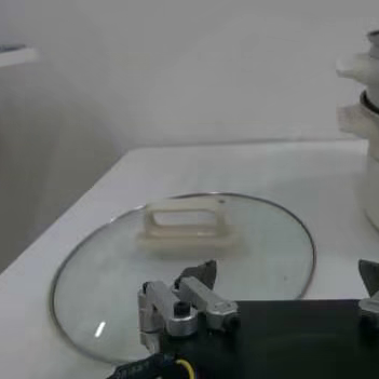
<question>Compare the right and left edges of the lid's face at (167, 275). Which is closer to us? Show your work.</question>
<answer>Normal (right, down, forward): (-0.14, -0.89, -0.44)
Result: Right</answer>
